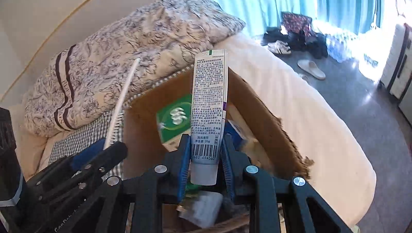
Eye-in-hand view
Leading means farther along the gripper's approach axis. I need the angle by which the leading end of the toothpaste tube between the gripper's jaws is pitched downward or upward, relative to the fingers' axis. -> Up by 57 degrees.
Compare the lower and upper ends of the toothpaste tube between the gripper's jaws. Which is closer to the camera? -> Lower.
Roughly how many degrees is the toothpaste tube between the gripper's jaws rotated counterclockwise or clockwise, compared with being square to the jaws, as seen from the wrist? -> CW by 4 degrees.
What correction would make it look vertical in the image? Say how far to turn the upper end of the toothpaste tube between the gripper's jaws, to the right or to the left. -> Turn it left by 3 degrees.
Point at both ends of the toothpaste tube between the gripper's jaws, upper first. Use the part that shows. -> x=212, y=48 and x=204, y=185
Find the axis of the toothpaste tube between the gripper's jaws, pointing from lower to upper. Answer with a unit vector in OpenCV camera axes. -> x=0.06, y=-0.98, z=0.20
